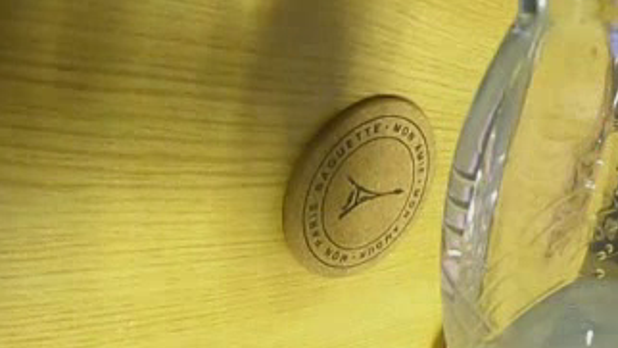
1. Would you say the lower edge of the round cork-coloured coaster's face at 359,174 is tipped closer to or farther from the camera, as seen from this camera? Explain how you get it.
Normal (right, down, forward): x=0.62, y=0.21, z=-0.76
Result: farther from the camera
